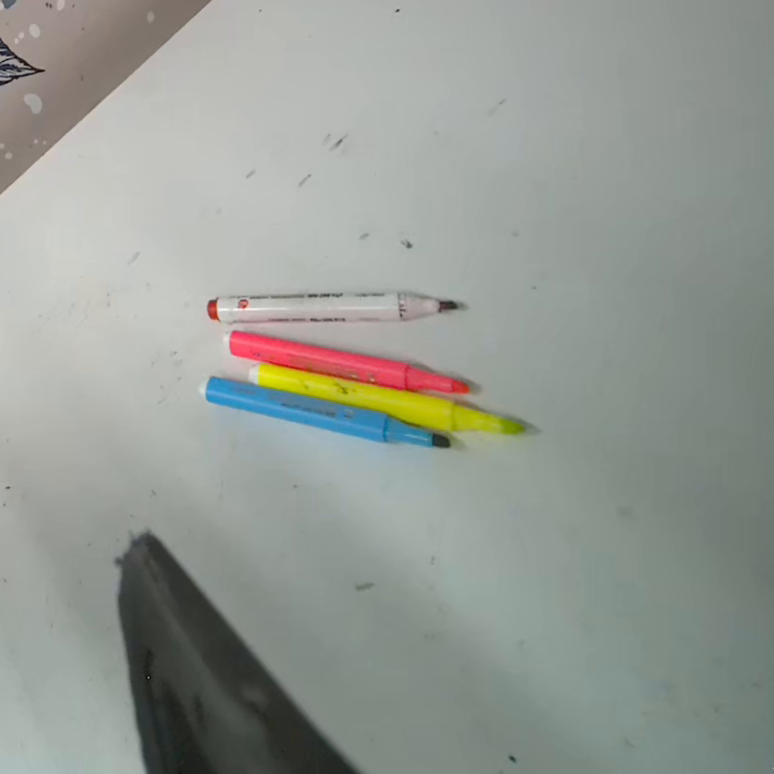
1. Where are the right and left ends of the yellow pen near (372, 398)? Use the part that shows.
(524, 431) and (248, 371)
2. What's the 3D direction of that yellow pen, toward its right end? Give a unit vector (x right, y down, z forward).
x=0.98, y=0.15, z=-0.16
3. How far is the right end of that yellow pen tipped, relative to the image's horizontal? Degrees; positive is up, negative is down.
-12
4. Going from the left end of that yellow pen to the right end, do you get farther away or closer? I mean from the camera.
Closer.
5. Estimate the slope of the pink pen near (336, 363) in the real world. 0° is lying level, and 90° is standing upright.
2 degrees.
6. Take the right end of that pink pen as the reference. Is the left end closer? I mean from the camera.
No.
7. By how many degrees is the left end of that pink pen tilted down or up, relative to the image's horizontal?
11 degrees up.
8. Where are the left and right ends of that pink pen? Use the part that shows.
(226, 342) and (469, 389)
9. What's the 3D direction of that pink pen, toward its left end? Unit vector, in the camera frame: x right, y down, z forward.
x=-0.97, y=-0.15, z=0.17
